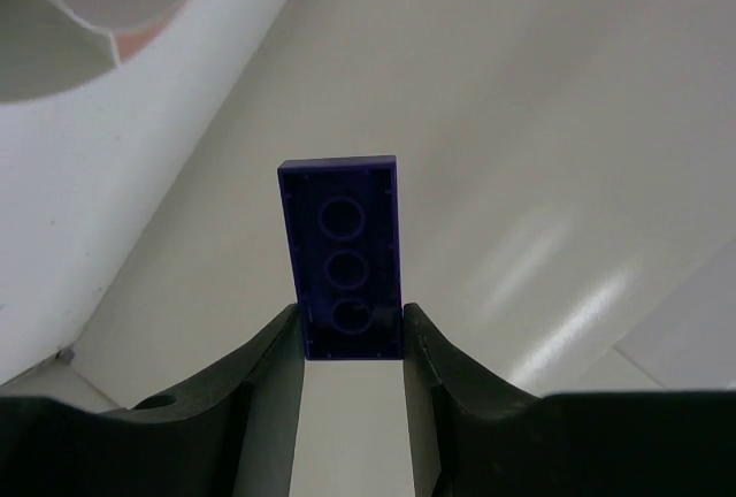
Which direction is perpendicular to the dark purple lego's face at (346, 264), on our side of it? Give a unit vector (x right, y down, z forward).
(-0.08, 0.39, -0.92)
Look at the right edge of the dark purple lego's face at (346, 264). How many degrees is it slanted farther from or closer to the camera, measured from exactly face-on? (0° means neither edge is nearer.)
closer by 8°
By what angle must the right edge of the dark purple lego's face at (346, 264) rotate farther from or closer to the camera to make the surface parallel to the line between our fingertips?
turn it farther from the camera by 4°
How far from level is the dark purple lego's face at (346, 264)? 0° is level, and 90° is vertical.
83°
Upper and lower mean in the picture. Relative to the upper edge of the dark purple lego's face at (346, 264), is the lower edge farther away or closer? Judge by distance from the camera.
farther away
